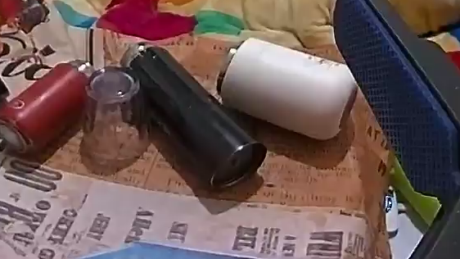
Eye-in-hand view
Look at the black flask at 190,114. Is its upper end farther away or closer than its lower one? farther away
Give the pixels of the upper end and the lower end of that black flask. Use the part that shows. 135,46 and 246,179
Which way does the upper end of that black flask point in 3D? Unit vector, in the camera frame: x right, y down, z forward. x=-0.57, y=-0.65, z=0.51
